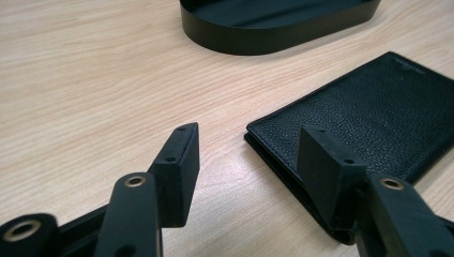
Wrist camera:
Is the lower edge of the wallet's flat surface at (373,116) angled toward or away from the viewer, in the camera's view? toward
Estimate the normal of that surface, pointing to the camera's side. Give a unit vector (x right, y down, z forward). (0.01, -0.65, -0.76)
